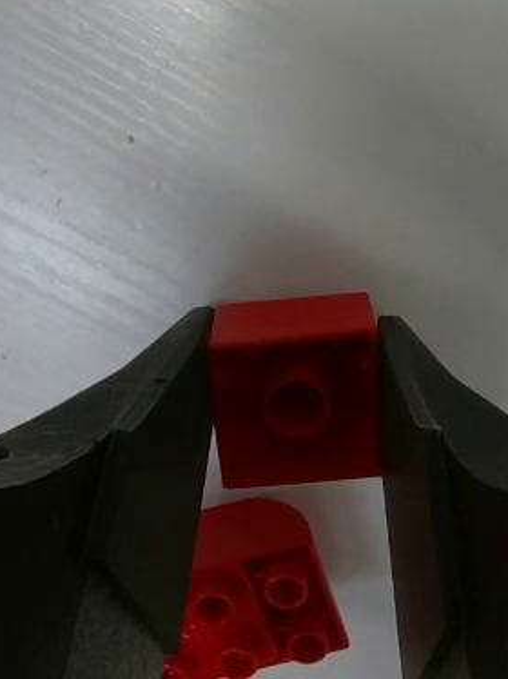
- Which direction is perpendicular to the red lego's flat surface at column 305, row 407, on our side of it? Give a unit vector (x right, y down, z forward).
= (-0.04, 0.42, -0.91)
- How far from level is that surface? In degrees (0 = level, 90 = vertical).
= 2 deg
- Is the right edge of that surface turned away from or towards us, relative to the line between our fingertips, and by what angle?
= away from us by 4 deg
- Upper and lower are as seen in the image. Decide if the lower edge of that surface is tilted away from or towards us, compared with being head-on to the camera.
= away from us
